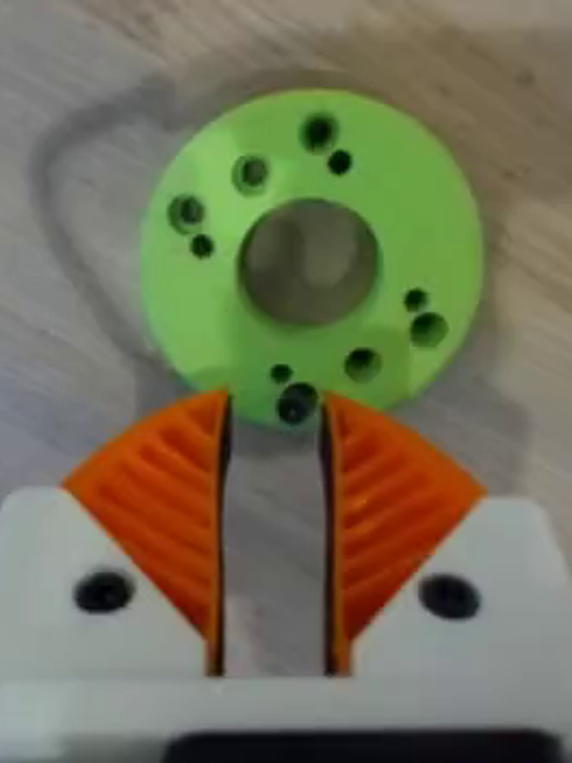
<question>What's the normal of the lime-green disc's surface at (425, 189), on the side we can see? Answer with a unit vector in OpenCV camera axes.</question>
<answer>(-0.01, 0.30, -0.95)</answer>
